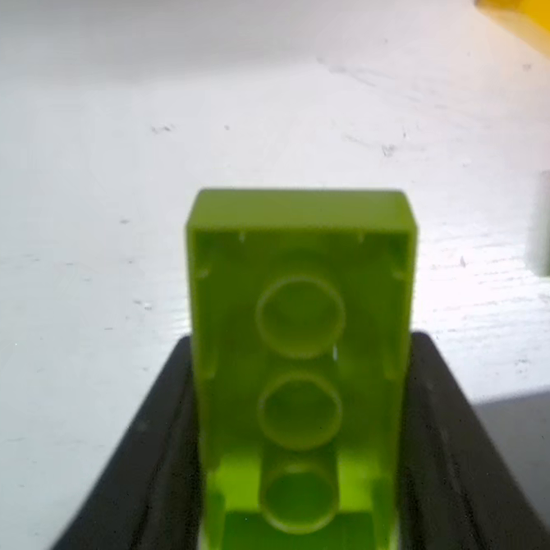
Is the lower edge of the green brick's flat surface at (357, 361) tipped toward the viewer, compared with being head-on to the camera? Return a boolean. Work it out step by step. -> Normal (right, down, forward): [-0.07, 0.51, -0.86]
Result: false
